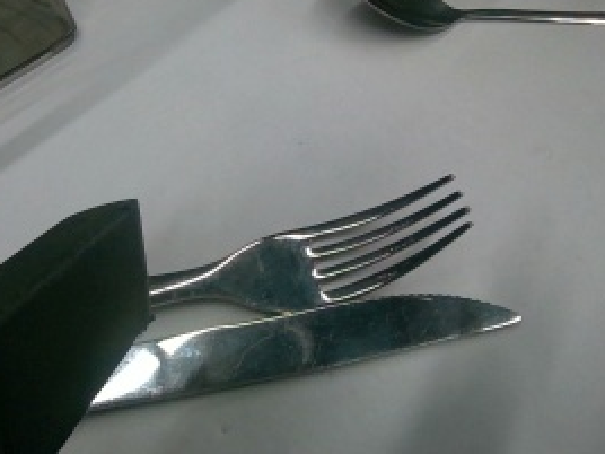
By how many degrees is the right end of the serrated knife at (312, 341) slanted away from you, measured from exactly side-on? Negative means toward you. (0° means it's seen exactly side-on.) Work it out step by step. Ends: right (516, 301); left (90, 382)
Axis, left to right (right, down, forward): (0.99, -0.14, 0.09)
Result: 5
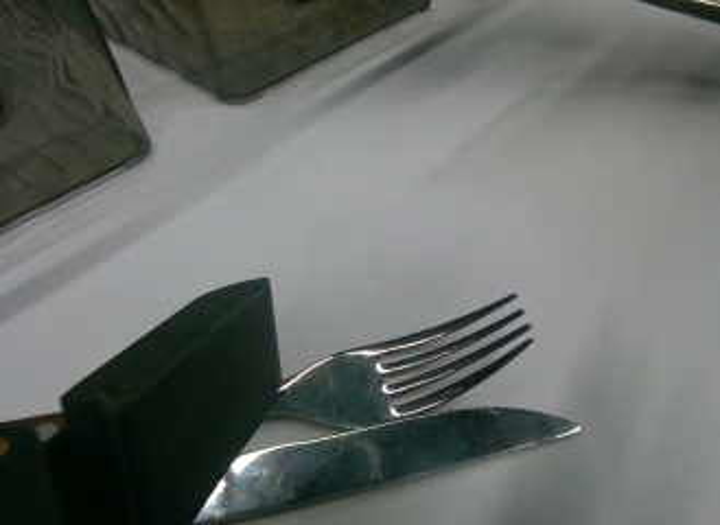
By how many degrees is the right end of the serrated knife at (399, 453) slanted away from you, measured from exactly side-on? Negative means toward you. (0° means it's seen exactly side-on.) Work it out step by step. Ends: right (575, 414); left (195, 496)
Axis, left to right (right, down, forward): (0.99, -0.11, 0.06)
Result: 6
